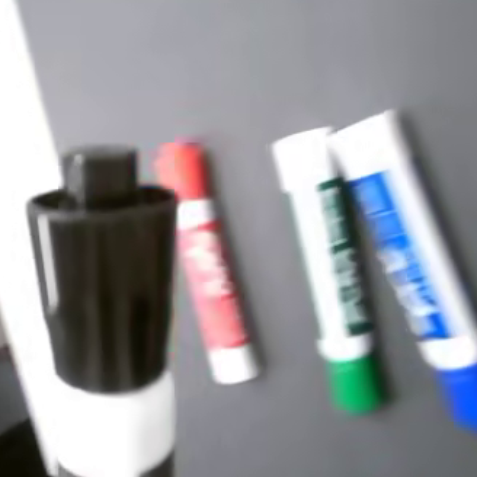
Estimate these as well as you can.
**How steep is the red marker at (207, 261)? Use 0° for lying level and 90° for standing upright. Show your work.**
Ends: upper (179, 140); lower (235, 383)
Axis, lower to upper (right, down, forward): [-0.20, -0.95, -0.25]
Up: [-0.54, 0.32, -0.78]
Result: 0 degrees.

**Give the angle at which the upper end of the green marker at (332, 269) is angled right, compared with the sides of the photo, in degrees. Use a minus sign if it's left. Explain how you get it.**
Ends: upper (303, 132); lower (363, 412)
Result: -12

